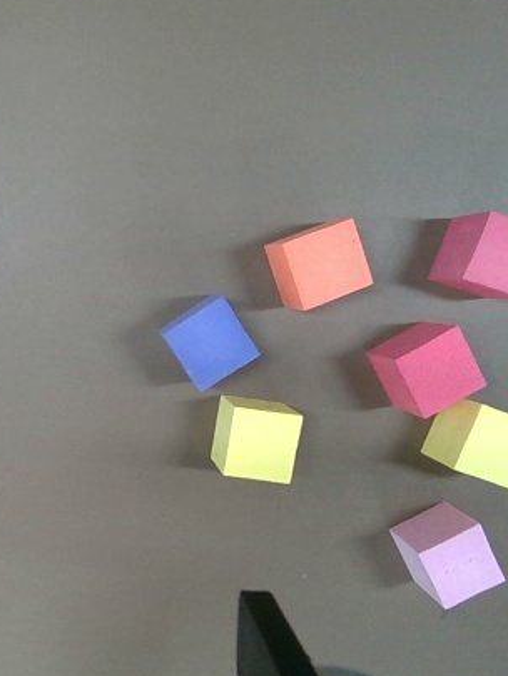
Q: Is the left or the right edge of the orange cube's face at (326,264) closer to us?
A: the left edge
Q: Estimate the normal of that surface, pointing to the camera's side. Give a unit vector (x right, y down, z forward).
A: [0.26, 0.10, -0.96]
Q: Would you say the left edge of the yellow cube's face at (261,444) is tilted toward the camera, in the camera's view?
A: yes
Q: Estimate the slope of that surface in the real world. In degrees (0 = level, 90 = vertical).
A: 1 deg
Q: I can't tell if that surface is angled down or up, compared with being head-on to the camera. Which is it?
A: down
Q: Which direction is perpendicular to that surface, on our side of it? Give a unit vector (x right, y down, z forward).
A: [0.25, 0.07, -0.96]
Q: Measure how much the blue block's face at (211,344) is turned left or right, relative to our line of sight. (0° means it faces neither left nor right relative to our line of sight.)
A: right by 10 deg
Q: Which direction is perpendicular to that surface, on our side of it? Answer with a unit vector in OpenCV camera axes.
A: [0.23, 0.09, -0.97]
